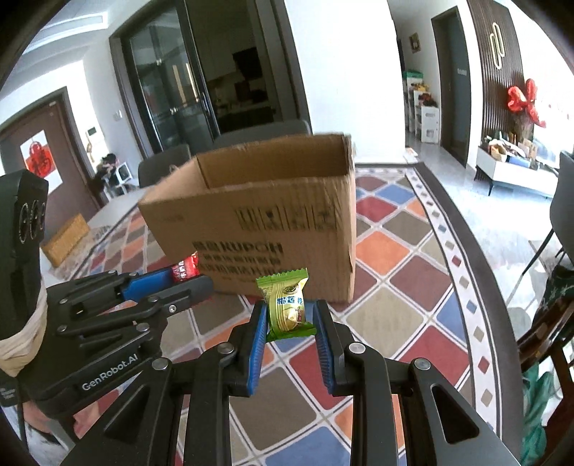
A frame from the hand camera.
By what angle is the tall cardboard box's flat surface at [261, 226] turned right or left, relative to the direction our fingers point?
15° left
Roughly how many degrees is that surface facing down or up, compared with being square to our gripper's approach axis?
29° down
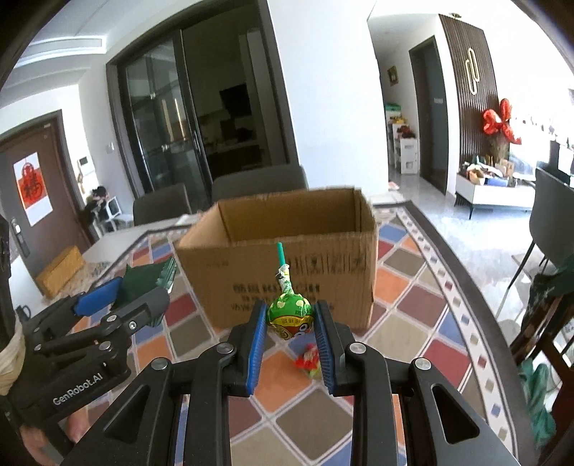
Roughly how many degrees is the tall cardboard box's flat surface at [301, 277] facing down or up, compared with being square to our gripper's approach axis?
19° down
